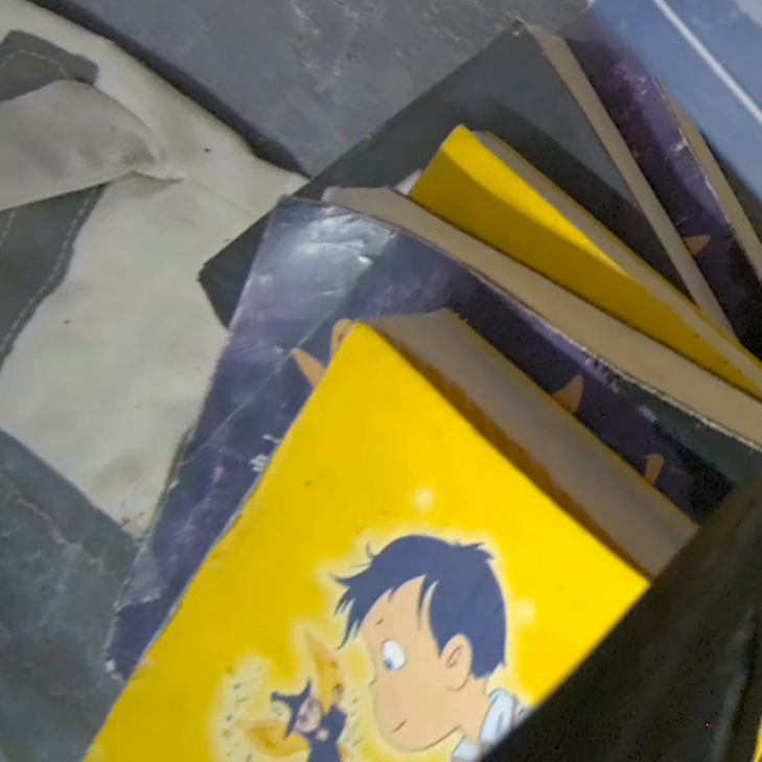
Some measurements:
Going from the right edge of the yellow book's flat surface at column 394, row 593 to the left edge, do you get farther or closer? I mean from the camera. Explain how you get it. Normal (right, down, forward): (-0.72, 0.26, -0.64)
Result: farther
